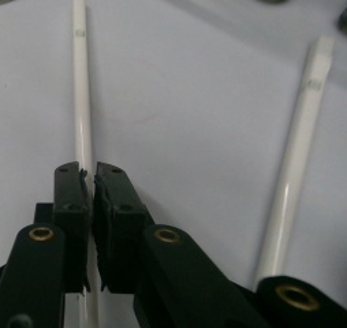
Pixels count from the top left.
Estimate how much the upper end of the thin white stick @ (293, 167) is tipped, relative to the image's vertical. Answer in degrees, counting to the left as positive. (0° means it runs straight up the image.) -13
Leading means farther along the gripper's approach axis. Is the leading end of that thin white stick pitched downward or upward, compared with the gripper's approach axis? Up.
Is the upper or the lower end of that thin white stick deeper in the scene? Upper.
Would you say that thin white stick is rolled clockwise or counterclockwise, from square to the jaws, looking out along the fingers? CW.
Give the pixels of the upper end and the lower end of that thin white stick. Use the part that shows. (324, 37) and (265, 286)
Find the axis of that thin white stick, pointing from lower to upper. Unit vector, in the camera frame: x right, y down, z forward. x=0.30, y=-0.82, z=0.48
